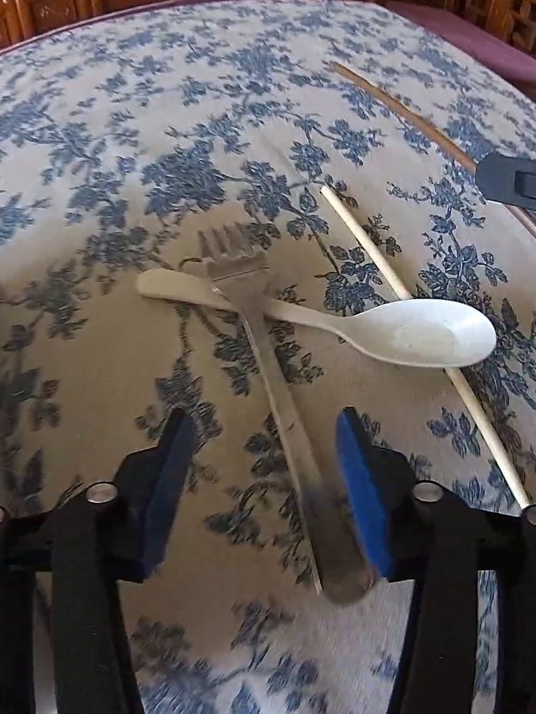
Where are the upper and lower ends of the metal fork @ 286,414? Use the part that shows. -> 223,223 and 350,603
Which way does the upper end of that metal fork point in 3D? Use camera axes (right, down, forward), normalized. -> x=-0.30, y=-0.89, z=0.34
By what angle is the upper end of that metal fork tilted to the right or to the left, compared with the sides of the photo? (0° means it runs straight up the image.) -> To the left by 19°
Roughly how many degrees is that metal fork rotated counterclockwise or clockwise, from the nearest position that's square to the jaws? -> Counterclockwise by 22°
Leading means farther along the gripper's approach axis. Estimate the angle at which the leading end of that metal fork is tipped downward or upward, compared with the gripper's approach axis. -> Upward by 48°
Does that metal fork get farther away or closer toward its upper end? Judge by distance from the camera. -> Farther away
